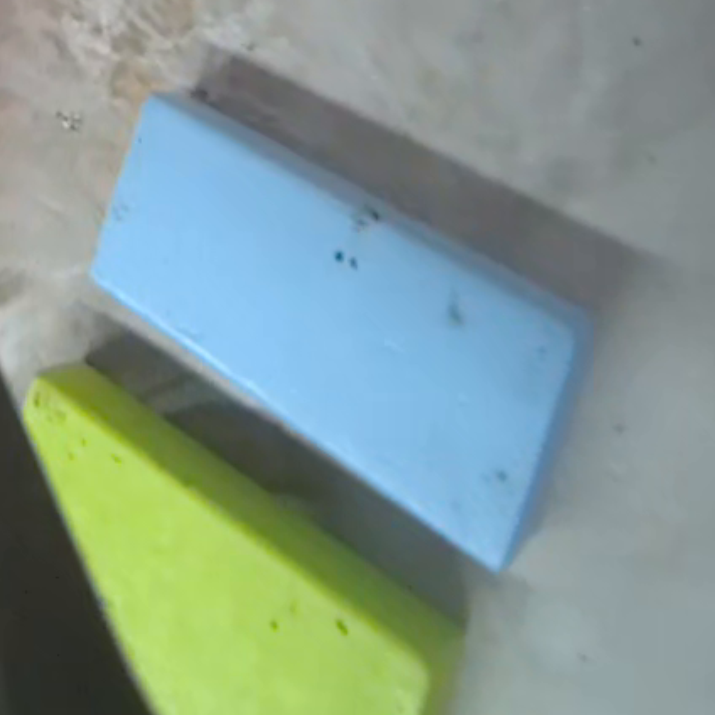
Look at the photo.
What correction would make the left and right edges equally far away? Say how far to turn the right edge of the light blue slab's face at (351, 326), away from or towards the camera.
Turn it away from the camera by 20 degrees.
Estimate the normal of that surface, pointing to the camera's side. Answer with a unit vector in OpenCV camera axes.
[-0.33, 0.14, -0.93]
